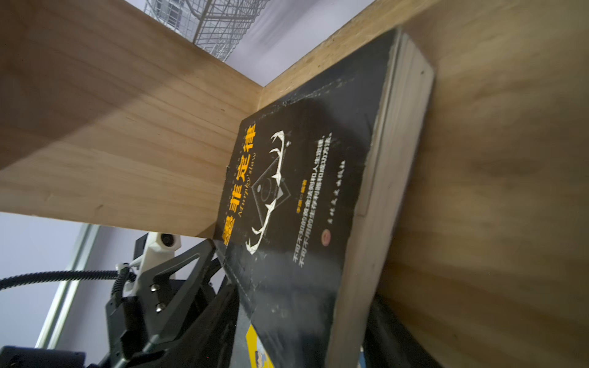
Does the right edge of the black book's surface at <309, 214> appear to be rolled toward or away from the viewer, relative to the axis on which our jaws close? toward the viewer
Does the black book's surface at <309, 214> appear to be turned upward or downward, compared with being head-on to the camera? upward
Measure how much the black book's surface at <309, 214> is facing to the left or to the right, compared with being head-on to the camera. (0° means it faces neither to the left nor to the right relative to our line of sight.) 53° to the left
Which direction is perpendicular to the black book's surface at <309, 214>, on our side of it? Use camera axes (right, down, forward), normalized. [-0.83, -0.23, -0.51]
